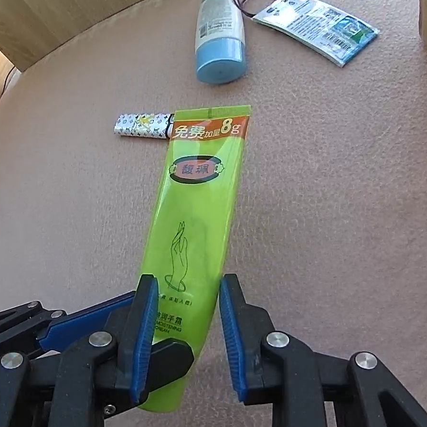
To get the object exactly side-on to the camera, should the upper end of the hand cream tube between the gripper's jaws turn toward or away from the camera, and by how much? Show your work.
Ends: upper (x=207, y=99); lower (x=174, y=355)
Axis, lower to upper (right, down, forward): x=0.11, y=-0.97, z=0.20
Result: turn it 10° toward the camera

